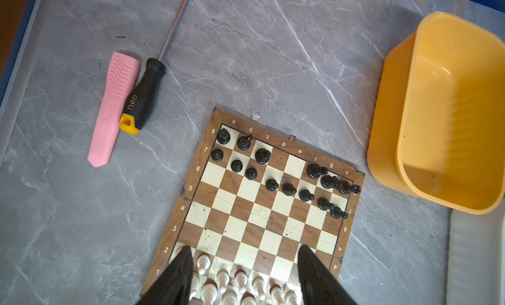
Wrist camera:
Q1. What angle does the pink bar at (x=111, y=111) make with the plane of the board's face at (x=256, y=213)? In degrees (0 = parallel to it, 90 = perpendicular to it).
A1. 4°

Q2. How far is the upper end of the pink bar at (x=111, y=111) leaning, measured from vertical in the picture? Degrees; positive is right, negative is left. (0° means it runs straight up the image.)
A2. 15

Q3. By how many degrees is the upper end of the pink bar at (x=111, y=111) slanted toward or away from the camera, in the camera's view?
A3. Away by 5°

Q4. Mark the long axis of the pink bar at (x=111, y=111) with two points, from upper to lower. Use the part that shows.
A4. (x=126, y=54) and (x=96, y=167)

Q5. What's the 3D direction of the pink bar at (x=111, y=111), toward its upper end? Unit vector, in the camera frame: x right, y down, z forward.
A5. (0.23, -0.97, 0.08)

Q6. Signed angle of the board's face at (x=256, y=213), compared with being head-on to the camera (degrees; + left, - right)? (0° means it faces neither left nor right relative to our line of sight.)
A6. -11

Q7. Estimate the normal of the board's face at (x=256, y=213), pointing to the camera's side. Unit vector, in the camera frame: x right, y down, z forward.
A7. (0.16, -0.11, -0.98)

